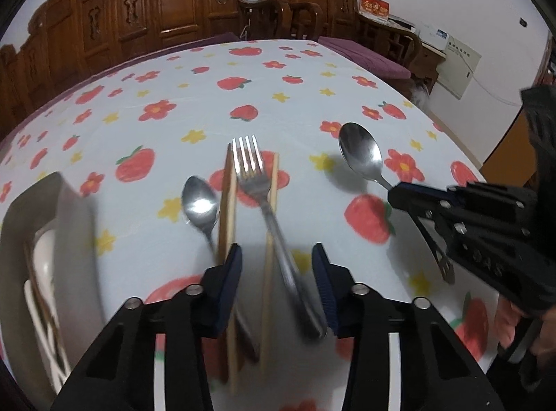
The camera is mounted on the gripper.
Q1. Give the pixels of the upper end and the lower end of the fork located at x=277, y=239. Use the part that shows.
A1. x=239, y=136 and x=317, y=340

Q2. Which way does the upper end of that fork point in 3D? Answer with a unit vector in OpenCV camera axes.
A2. x=-0.34, y=-0.82, z=0.46

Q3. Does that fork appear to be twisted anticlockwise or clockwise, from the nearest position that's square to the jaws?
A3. anticlockwise

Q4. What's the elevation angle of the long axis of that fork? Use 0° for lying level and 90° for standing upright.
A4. 2 deg

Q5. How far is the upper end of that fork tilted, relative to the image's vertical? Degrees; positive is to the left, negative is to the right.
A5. 21

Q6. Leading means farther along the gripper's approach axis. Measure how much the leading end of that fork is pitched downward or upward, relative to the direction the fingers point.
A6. upward by 42 deg

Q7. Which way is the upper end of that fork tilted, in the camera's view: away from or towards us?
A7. away from us

